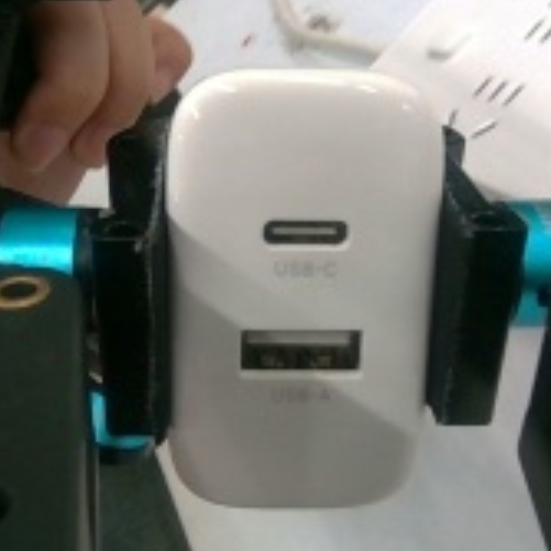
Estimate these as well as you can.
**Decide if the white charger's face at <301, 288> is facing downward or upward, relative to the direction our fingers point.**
Upward.

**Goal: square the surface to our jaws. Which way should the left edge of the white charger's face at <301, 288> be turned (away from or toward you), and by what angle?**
Turn it 2 degrees toward me.

